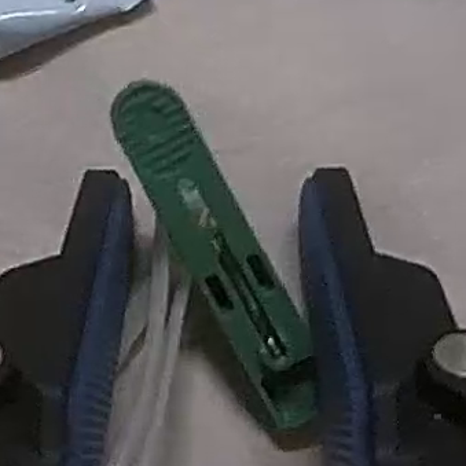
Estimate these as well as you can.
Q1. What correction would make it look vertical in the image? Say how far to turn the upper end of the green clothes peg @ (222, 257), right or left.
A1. turn it right by 28°

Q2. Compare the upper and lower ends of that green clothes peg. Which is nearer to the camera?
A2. the lower end

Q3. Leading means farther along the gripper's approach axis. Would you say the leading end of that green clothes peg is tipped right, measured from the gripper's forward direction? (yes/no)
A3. no

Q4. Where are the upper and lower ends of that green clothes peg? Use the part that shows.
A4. (131, 83) and (316, 428)

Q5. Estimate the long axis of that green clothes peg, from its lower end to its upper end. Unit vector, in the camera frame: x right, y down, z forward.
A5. (-0.46, -0.85, 0.25)

